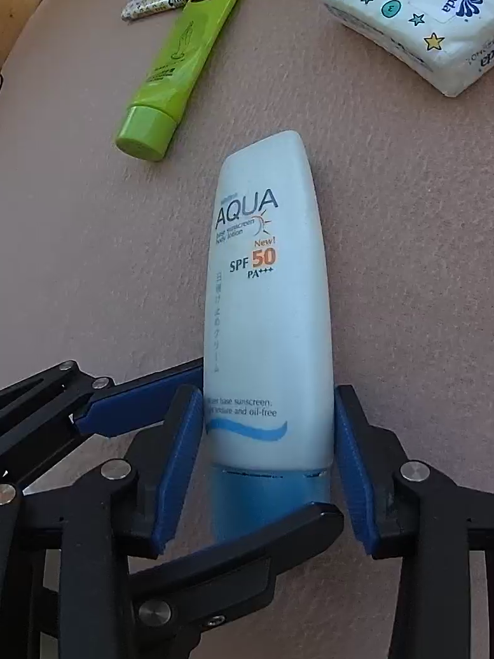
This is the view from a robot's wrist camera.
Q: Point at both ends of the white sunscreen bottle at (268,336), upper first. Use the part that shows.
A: (262,130) and (273,540)
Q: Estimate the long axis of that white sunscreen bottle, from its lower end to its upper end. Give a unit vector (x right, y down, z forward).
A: (-0.02, -0.99, 0.16)
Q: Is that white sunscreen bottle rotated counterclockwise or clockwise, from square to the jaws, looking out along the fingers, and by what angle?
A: CCW by 2 degrees
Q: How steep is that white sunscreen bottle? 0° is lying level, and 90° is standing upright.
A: 4 degrees
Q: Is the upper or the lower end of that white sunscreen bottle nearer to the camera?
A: lower
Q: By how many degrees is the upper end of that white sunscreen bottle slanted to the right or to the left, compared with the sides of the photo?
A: left by 2 degrees
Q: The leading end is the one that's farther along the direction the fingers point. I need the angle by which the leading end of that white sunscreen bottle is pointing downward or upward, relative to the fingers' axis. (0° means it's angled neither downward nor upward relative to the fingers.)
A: up by 61 degrees
